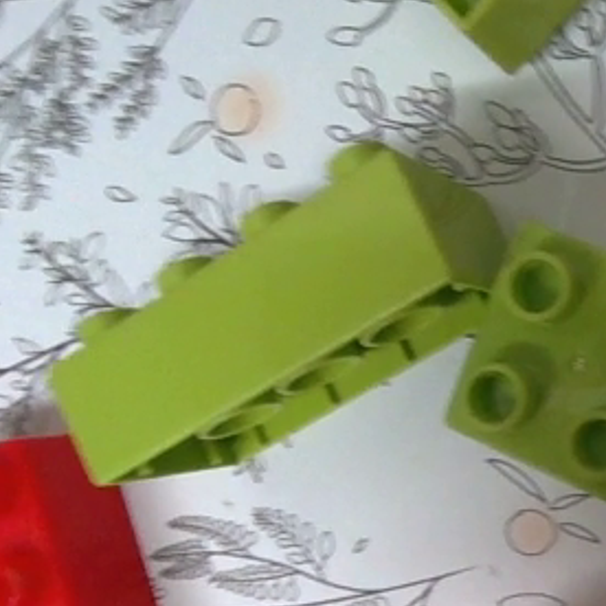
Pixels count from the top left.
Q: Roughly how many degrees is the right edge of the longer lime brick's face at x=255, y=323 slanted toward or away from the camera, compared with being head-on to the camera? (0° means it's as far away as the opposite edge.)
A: 36 degrees toward.
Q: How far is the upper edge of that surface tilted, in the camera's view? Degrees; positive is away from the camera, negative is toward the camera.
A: 2
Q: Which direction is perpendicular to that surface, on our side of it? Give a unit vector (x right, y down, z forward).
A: (-0.54, -0.05, -0.84)
